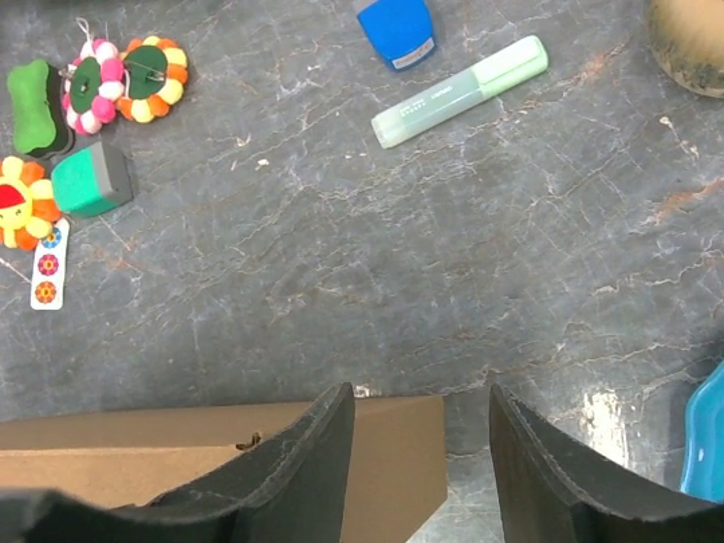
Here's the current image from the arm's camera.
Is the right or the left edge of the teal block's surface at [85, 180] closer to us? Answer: Right.
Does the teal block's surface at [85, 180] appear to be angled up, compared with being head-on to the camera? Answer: Yes.
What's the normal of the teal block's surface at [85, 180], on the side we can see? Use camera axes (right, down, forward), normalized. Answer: x=-0.36, y=-0.16, z=-0.92
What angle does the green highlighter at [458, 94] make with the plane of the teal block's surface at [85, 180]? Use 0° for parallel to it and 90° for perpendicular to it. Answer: 0 deg.
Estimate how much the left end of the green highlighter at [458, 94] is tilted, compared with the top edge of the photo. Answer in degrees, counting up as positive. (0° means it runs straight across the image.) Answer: -26
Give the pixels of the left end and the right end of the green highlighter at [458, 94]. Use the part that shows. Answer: [376, 135] and [545, 51]
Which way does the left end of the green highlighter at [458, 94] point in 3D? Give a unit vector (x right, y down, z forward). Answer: x=-0.88, y=0.39, z=0.27
